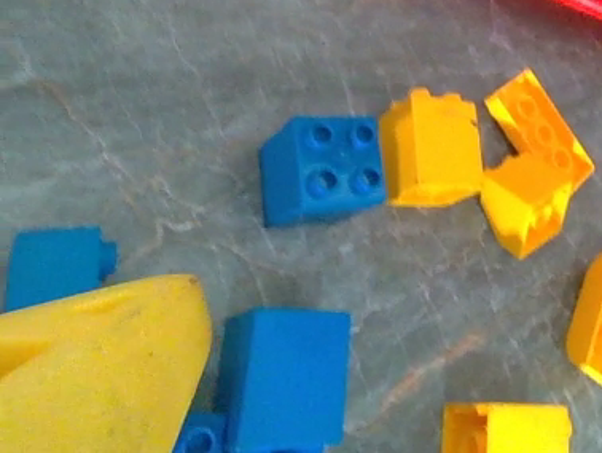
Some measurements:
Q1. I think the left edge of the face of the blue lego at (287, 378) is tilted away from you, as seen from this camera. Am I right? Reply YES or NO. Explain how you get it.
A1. Normal (right, down, forward): x=0.33, y=-0.16, z=-0.93
Result: NO

